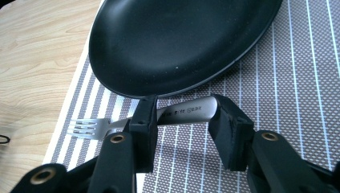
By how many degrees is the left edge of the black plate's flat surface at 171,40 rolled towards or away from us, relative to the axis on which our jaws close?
Away by 24 deg.

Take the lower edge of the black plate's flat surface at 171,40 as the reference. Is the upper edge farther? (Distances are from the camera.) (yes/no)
Yes.

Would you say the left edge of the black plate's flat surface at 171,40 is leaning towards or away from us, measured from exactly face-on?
Away.

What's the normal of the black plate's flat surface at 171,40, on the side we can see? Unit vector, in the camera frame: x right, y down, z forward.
(-0.40, -0.35, -0.85)

